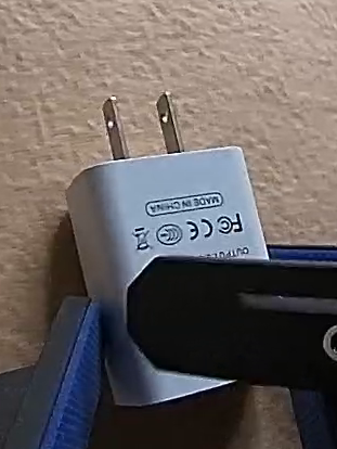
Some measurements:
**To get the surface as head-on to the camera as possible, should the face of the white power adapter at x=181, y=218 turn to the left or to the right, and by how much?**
Turn it 20° left.

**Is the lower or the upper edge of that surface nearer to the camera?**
Lower.

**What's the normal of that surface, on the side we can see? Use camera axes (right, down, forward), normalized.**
[0.31, -0.18, -0.93]

